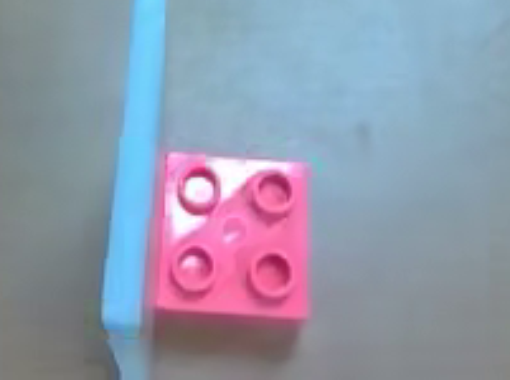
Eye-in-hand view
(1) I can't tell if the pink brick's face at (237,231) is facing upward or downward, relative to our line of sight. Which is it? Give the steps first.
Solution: Normal (right, down, forward): x=0.17, y=-0.18, z=-0.97
Result: Up
